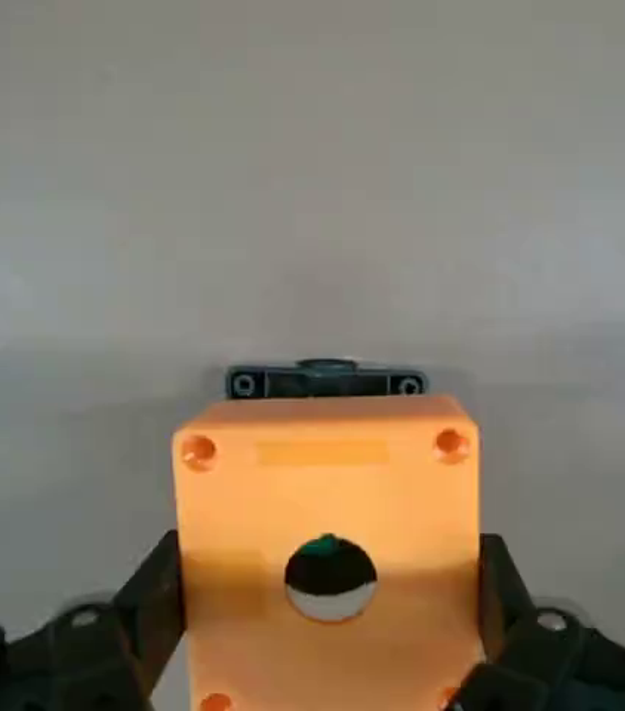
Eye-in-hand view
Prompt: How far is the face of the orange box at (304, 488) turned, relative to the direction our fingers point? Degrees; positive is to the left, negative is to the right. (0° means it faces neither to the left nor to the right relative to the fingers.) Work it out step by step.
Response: Normal (right, down, forward): (-0.09, 0.06, -0.99)
Fingers: (0.11, -0.11, 0.99)
Result: -1

